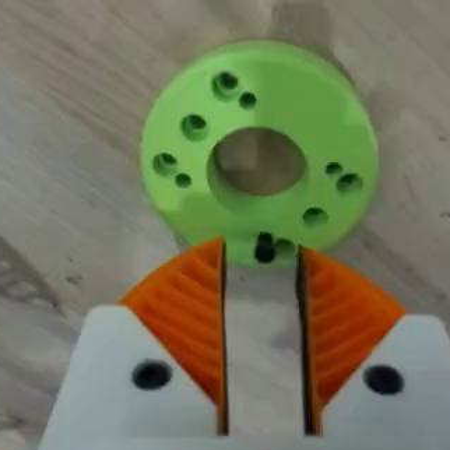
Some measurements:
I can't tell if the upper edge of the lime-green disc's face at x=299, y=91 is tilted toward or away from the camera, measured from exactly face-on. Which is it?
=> Toward the camera.
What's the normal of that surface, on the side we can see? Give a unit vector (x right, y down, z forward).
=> (-0.13, 0.53, -0.84)
